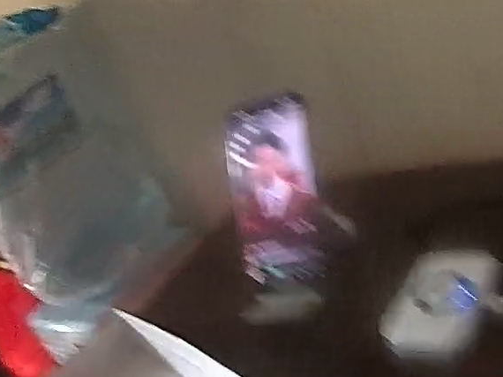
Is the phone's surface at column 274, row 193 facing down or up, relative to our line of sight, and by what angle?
1° down
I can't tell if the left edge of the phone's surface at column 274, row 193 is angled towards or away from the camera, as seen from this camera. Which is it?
away from the camera
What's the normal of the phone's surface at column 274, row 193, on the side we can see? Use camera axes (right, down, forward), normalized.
(-0.55, 0.00, -0.83)
